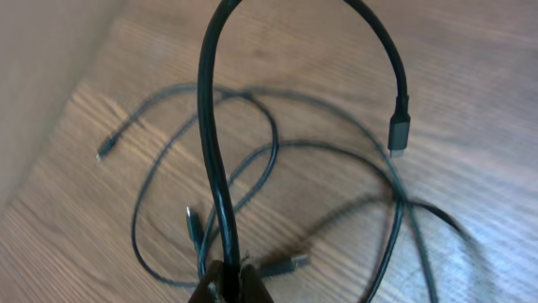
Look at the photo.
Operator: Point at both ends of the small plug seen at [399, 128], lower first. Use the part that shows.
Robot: [395, 157] and [403, 97]
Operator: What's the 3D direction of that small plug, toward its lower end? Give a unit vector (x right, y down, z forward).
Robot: (-0.16, 0.97, -0.17)
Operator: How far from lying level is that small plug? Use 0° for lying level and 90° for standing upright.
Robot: 0 deg.
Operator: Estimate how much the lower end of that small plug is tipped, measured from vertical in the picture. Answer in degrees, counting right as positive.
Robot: -7
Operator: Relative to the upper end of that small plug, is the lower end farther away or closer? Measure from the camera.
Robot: Closer.
